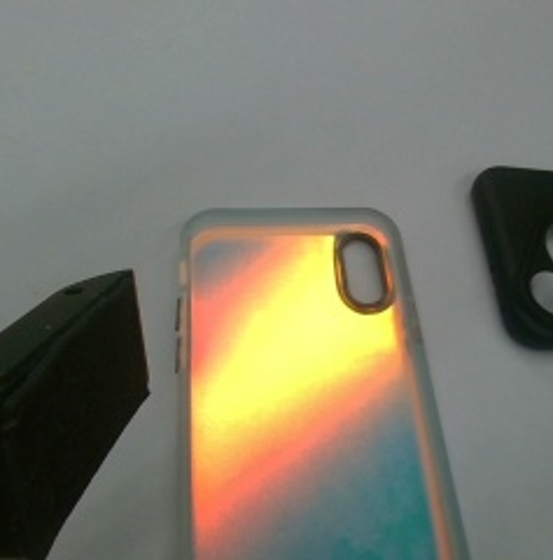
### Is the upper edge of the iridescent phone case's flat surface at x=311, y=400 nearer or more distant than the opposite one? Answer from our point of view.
more distant

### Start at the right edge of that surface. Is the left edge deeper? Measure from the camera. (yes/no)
no

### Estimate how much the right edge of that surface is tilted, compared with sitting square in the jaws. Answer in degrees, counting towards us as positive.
-11

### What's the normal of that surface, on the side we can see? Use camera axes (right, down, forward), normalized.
(0.08, -0.47, -0.88)

